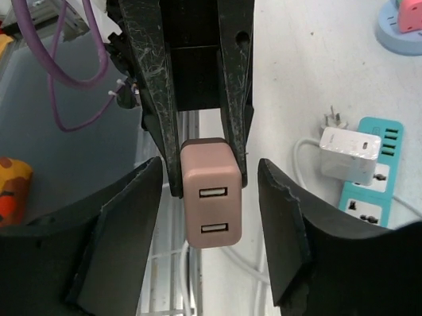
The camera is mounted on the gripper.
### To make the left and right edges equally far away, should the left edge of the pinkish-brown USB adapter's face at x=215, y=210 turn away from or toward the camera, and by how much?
Turn it 4° away from the camera.

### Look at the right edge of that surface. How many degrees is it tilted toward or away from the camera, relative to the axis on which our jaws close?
5° away.

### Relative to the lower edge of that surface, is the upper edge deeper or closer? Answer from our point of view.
Closer.

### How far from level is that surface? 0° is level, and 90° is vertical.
55°.

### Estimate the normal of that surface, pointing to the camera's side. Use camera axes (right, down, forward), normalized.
(0.05, 0.40, -0.92)

